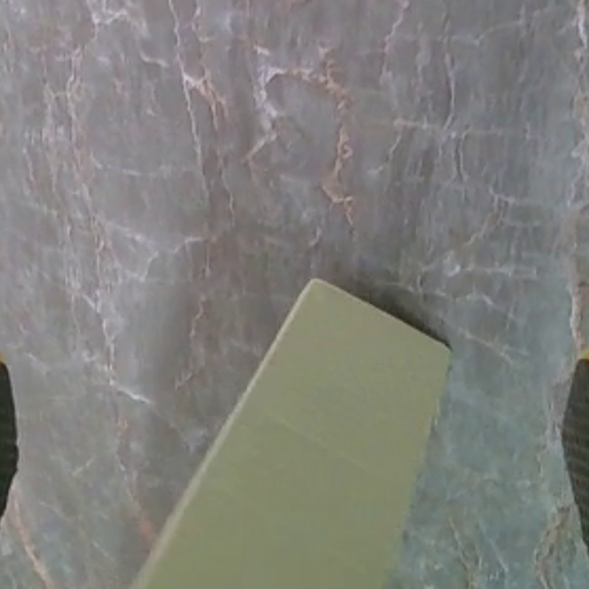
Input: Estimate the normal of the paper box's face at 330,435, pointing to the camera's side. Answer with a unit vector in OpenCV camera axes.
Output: [0.30, -0.71, -0.64]
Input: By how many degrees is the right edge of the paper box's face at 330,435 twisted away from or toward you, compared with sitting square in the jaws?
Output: 17 degrees away from me
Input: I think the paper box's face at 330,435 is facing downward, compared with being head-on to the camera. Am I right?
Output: no
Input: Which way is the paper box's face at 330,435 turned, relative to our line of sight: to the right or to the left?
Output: to the right
